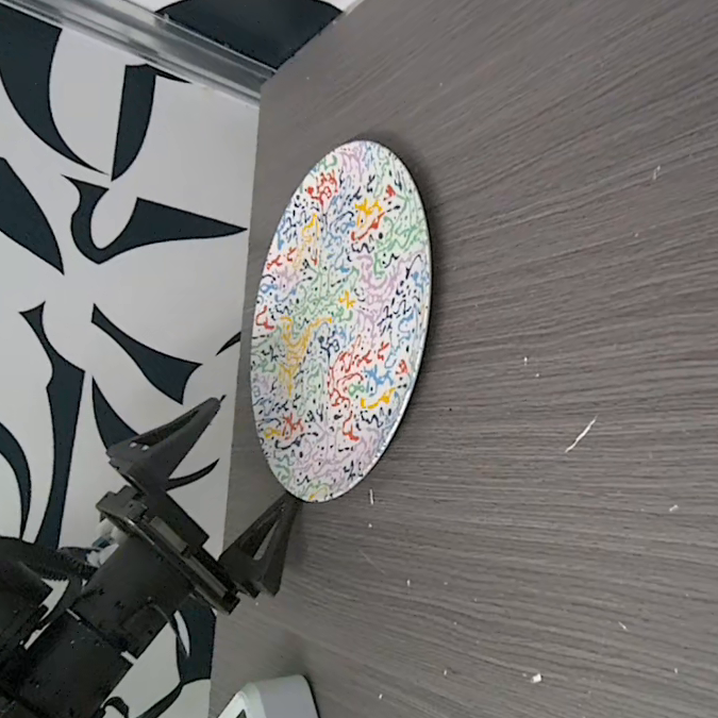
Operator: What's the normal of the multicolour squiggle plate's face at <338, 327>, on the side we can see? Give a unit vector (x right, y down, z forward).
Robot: (-0.84, -0.14, -0.52)
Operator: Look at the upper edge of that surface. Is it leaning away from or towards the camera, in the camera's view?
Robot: away
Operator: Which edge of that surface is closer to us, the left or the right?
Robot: right
